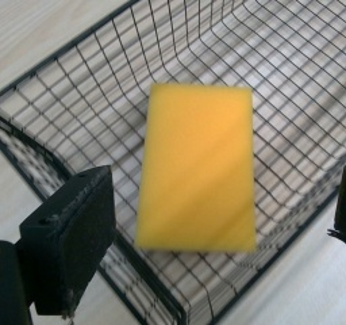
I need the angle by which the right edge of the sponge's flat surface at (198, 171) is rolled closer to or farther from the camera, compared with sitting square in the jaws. 2 deg farther from the camera
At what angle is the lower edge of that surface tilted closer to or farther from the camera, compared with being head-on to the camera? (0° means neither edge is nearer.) 16 deg closer to the camera
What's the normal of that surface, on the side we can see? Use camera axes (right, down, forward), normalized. [-0.05, -0.31, -0.95]
